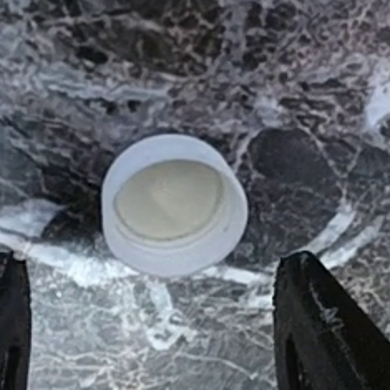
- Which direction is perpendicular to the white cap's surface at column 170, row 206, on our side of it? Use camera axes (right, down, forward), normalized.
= (0.16, 0.45, -0.88)
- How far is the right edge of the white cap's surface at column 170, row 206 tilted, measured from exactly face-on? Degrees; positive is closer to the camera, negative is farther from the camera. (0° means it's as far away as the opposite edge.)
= -7
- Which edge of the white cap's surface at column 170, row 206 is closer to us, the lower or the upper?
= the upper edge
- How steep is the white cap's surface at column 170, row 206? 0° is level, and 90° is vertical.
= 2°
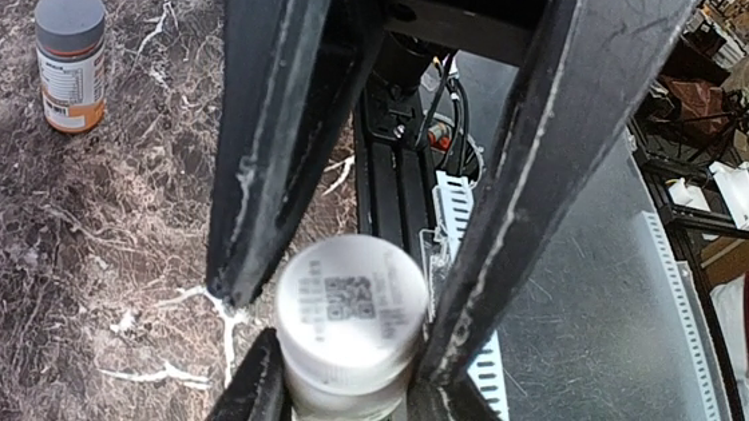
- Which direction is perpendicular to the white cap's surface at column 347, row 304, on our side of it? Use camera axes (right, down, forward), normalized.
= (0.07, -0.62, -0.78)
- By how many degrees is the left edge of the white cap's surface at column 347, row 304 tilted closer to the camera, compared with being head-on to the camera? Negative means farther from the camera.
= 2
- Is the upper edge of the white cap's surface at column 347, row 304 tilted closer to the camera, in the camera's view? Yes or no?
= no
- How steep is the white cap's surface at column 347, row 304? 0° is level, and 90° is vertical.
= 22°
